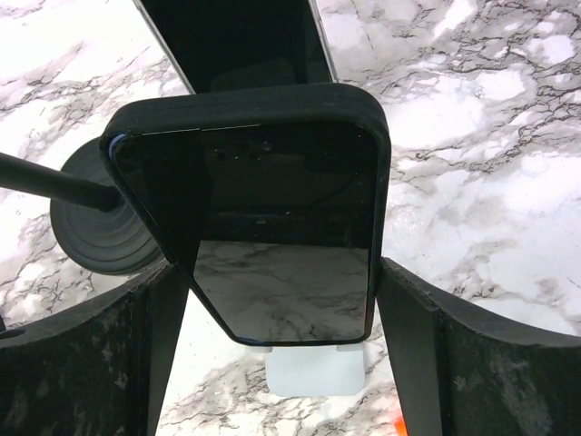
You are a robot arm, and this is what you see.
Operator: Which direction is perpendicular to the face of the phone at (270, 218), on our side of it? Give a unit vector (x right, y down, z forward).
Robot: [-0.05, 0.77, -0.63]
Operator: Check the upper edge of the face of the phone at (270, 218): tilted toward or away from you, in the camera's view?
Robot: toward me
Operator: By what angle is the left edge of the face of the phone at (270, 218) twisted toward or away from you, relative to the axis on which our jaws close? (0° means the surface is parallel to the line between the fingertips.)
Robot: away from me by 3 deg
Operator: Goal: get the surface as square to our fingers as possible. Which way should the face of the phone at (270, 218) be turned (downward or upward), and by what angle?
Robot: turn it upward by 1 deg
